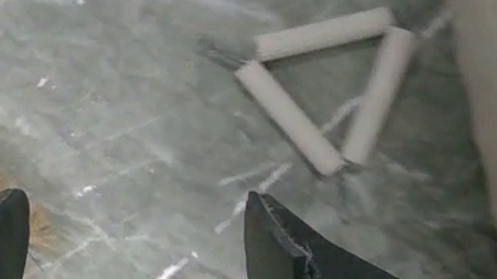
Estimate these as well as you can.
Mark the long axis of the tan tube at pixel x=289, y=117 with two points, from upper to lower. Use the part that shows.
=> x=243, y=64 and x=335, y=171
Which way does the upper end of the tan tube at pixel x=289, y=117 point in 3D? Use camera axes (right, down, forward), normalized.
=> (-0.65, -0.75, -0.15)
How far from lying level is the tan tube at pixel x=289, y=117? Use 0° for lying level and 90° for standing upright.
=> 0 degrees
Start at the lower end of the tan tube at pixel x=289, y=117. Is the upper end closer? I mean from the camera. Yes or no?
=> yes
